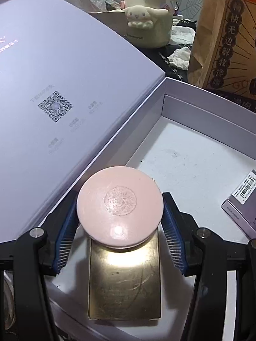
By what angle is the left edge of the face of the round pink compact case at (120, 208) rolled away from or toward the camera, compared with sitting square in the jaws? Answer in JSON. {"direction": "away", "degrees": 2}
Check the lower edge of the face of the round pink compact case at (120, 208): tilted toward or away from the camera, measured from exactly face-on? toward
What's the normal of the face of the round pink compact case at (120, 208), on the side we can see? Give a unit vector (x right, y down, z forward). x=0.02, y=-0.48, z=-0.88
